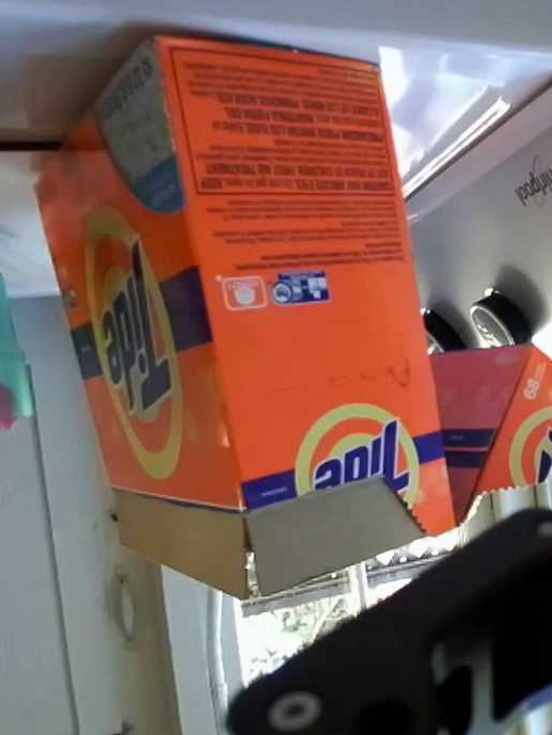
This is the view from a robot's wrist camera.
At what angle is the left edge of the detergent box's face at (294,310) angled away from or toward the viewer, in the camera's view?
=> 26 degrees toward.
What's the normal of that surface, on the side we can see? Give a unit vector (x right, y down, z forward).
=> (0.41, -0.06, -0.91)
